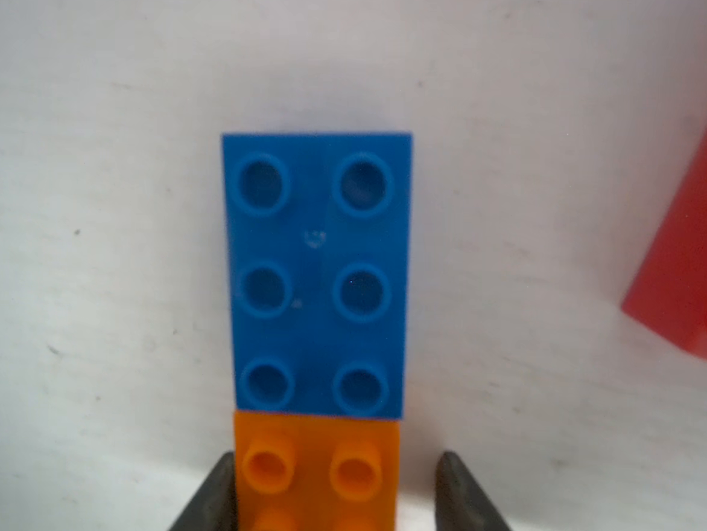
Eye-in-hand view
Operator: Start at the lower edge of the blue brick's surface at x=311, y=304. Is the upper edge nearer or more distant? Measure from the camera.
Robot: nearer
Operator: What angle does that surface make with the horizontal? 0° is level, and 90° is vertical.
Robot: 1 deg
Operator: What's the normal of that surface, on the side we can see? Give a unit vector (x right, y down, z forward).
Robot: x=-0.04, y=0.25, z=-0.97
